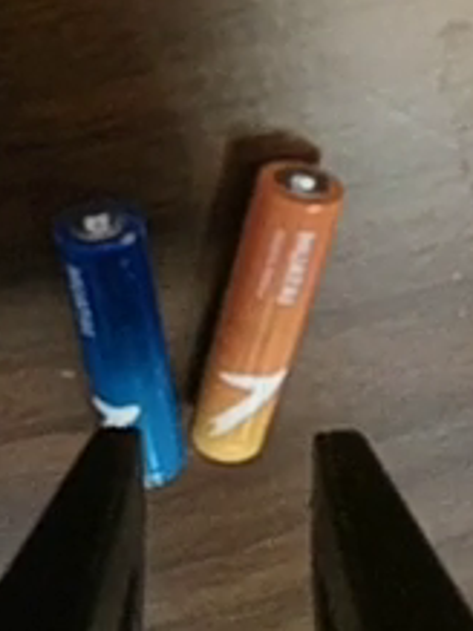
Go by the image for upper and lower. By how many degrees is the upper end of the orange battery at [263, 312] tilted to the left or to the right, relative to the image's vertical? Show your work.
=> Ends: upper [304, 162]; lower [220, 461]
Result: 16° right
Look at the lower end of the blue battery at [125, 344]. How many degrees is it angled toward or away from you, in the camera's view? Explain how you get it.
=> Ends: lower [166, 483]; upper [87, 204]
Axis, upper to lower (right, down, forward): x=0.14, y=0.75, z=0.65
Result: 42° away
